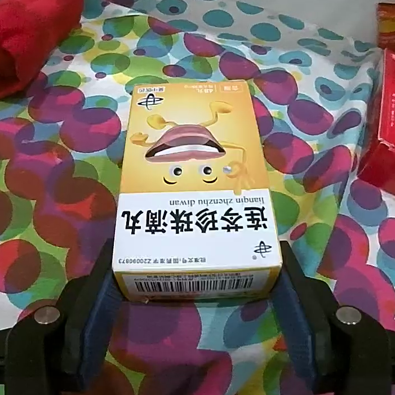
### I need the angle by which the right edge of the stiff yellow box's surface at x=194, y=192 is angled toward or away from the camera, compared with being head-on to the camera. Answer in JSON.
{"direction": "toward", "degrees": 2}

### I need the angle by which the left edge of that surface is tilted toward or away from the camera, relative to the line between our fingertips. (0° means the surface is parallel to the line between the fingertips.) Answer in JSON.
{"direction": "away", "degrees": 2}

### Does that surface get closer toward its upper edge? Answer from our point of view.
No

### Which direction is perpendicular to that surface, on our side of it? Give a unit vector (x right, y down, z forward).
x=-0.02, y=-0.53, z=-0.85

